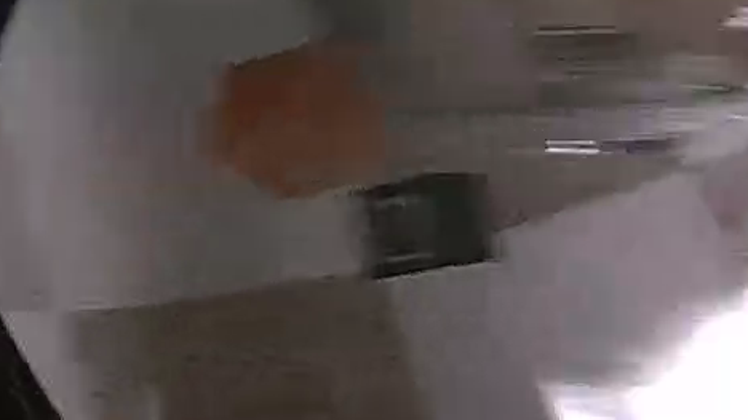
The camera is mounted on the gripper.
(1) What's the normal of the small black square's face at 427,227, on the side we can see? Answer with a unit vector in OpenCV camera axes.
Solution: (0.01, 0.15, -0.99)
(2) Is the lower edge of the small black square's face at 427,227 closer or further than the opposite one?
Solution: Further
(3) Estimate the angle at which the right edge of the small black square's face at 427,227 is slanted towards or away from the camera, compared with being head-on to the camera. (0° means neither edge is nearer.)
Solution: Away from the camera by 4°
